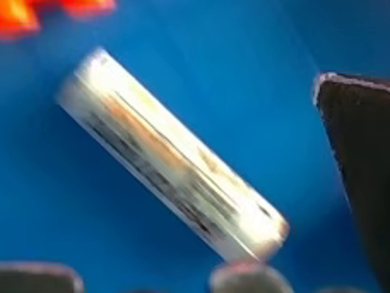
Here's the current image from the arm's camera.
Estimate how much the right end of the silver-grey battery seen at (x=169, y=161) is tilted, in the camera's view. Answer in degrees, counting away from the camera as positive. 7
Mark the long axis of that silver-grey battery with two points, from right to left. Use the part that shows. (x=270, y=256) and (x=75, y=71)
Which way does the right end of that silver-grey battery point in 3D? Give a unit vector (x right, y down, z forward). [0.72, 0.68, 0.13]
